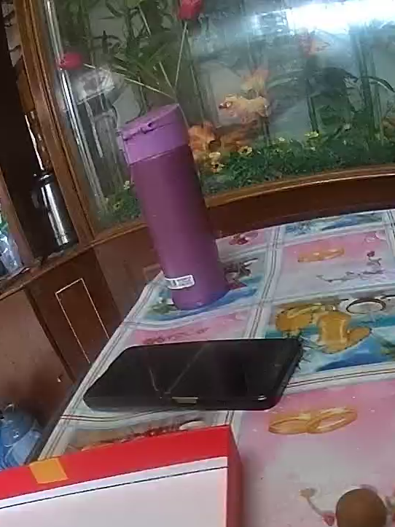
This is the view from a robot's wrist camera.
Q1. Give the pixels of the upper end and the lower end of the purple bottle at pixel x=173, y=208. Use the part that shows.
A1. x=148, y=111 and x=202, y=306

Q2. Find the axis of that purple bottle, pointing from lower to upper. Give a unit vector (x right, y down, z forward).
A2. x=-0.29, y=-0.92, z=-0.27

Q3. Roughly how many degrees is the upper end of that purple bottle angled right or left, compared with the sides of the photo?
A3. left by 15 degrees

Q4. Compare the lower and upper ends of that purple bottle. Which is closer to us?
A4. the upper end

